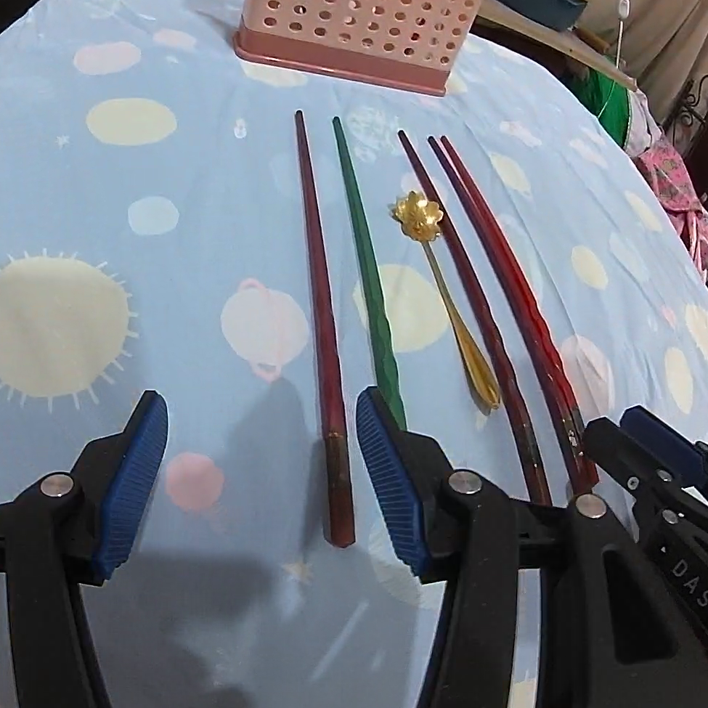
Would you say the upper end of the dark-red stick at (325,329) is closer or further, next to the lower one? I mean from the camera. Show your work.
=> Ends: upper (297,111); lower (342,547)
Axis, lower to upper (right, down, forward): [-0.12, -0.89, 0.44]
Result: Further.
